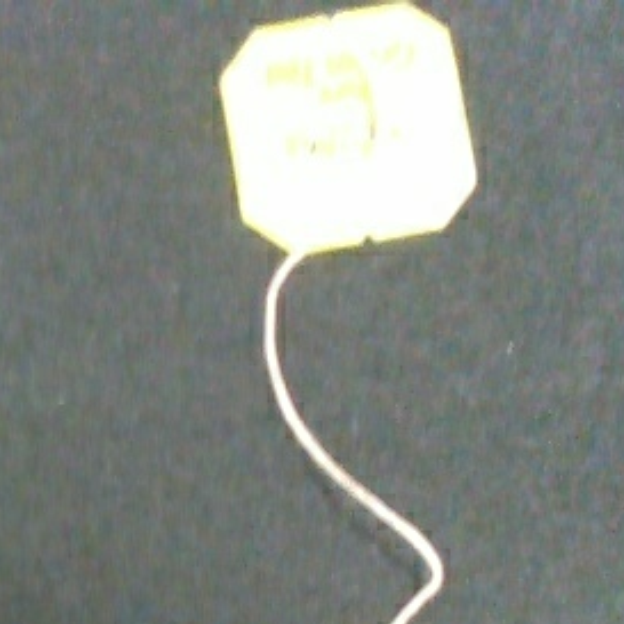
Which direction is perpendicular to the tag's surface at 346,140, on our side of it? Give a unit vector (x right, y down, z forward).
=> (0.23, -0.16, -0.96)
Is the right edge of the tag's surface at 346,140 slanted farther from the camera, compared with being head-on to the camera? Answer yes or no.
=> Yes
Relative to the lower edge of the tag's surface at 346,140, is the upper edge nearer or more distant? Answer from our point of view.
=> More distant
